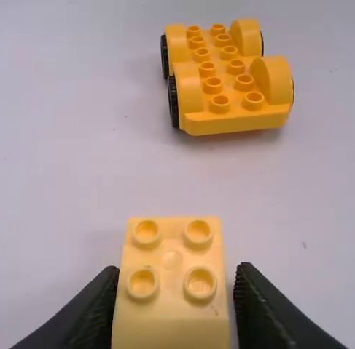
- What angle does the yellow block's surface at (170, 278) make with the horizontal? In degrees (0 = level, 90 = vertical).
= 5°.
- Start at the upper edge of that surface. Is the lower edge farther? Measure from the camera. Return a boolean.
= False
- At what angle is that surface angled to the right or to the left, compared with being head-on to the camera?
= 1° left.
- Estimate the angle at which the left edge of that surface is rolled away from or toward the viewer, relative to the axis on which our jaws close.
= 0°.
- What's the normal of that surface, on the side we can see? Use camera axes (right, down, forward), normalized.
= [0.00, -0.59, -0.81]
